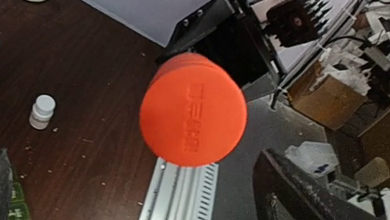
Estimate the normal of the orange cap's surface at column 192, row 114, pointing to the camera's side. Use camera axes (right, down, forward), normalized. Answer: [0.01, 0.28, -0.96]
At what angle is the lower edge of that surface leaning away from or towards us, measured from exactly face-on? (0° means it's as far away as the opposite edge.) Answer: 17 degrees away from us
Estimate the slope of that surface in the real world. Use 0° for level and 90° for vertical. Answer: 62 degrees
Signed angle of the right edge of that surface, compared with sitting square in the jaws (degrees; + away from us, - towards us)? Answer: -11
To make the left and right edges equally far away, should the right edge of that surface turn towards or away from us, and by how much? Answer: 0 degrees
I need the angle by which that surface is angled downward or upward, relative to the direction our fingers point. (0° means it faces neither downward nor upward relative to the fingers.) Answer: 26 degrees upward
